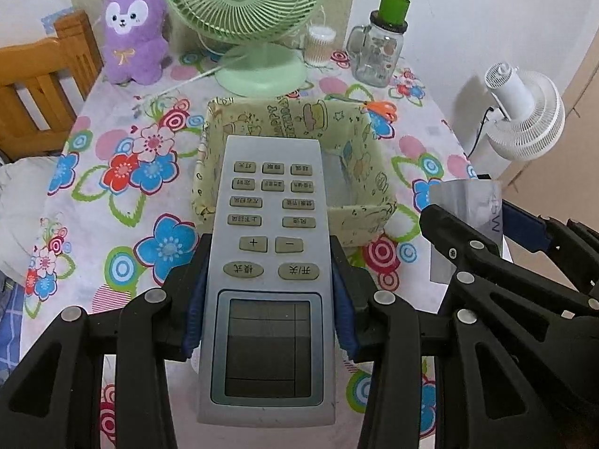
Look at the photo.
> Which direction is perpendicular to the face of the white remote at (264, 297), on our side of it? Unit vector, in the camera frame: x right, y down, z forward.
(0.12, -0.45, -0.88)
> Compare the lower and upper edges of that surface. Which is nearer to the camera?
the lower edge
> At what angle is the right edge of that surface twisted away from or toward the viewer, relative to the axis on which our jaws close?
away from the viewer by 1°
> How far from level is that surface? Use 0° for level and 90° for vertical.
2°
